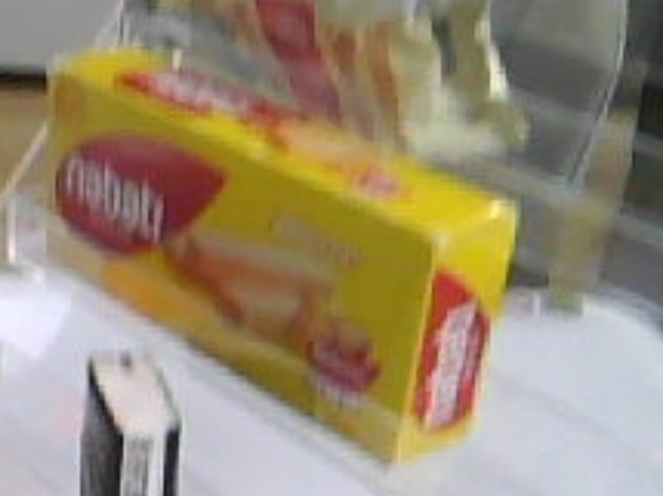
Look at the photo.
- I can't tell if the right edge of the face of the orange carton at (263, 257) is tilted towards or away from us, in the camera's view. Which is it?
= towards us
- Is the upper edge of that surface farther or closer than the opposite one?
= closer
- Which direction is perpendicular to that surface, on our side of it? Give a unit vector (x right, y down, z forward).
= (-0.69, 0.25, -0.68)
